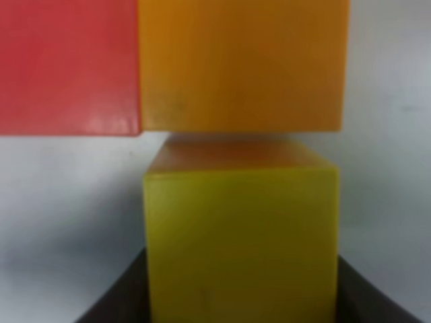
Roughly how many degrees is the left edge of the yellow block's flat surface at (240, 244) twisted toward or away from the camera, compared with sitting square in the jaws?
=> toward by 3°
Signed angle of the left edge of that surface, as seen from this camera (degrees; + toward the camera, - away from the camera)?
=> 7
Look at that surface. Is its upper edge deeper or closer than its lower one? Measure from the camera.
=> closer
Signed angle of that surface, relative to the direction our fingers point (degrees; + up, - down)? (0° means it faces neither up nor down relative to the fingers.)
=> 12
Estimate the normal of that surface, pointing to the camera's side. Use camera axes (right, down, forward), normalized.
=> [0.05, 0.17, -0.98]
